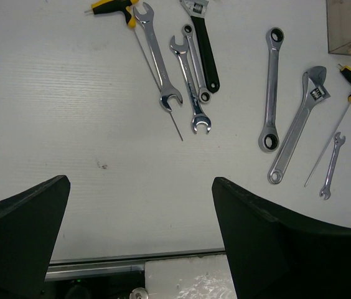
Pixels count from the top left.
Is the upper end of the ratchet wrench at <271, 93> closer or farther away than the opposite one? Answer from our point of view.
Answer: Farther away.
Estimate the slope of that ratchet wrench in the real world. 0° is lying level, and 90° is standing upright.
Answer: 0 degrees.
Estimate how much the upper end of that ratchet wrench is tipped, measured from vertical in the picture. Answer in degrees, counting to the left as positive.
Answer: -4
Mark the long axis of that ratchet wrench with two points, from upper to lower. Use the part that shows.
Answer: <276, 27> and <267, 152>
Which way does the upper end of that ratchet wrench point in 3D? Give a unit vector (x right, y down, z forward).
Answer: x=0.10, y=-0.99, z=0.10
